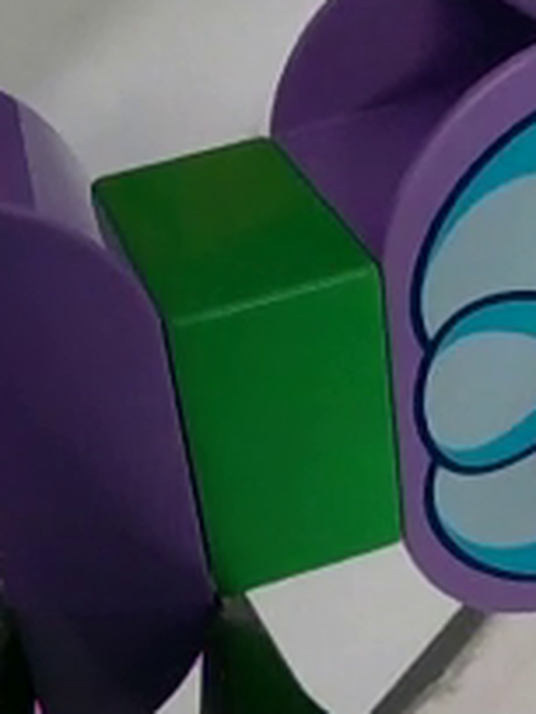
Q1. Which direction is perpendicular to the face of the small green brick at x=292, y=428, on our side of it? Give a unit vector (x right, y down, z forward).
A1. [0.23, 0.43, -0.87]

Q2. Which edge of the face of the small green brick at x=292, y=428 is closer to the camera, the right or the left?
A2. the left edge

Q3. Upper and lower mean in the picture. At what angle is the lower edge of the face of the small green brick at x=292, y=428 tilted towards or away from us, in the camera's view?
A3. 30 degrees away from us

